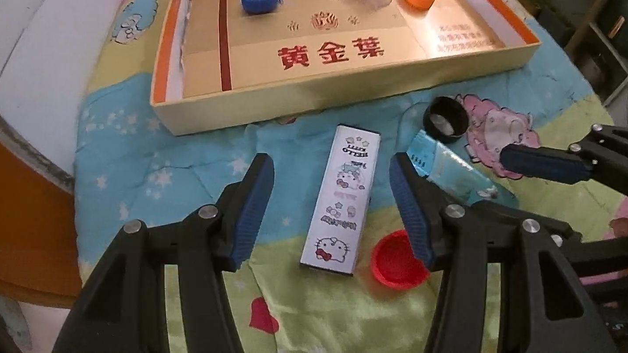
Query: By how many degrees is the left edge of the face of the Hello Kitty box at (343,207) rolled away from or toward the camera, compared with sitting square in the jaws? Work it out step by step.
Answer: Normal (right, down, forward): (0.06, -0.32, -0.95)
Line between the fingertips: (1.00, 0.01, -0.05)
Result: 6° toward.
